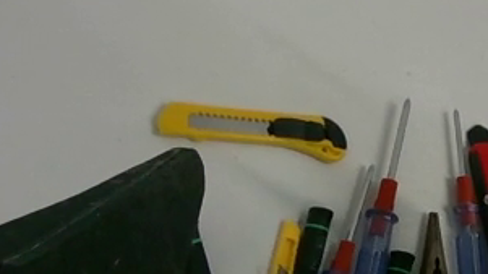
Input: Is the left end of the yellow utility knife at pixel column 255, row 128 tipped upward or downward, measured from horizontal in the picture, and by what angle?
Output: 7° up
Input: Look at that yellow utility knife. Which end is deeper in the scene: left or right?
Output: right
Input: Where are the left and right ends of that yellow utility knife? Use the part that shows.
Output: column 156, row 116 and column 347, row 139
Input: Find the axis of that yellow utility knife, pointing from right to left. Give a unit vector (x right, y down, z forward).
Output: [-0.98, -0.12, -0.17]
